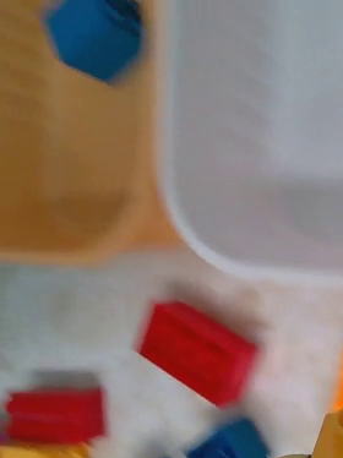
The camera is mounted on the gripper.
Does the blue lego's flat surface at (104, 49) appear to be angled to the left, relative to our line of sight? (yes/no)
No.
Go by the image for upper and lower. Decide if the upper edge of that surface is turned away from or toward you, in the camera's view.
Toward.
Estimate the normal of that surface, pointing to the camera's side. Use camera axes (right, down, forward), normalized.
(0.29, 0.86, -0.42)
